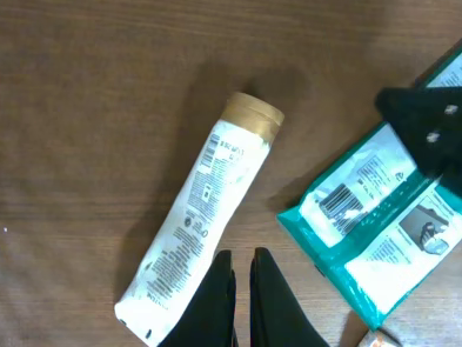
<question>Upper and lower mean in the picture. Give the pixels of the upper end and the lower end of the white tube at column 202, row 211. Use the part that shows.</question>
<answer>column 258, row 99 and column 137, row 340</answer>
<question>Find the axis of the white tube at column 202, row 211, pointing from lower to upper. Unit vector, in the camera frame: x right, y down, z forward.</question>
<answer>[0.45, -0.89, -0.09]</answer>
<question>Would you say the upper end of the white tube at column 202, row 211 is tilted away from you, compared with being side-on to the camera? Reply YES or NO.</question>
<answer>NO</answer>
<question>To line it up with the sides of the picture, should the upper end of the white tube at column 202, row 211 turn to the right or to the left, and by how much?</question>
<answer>turn it left by 27°</answer>
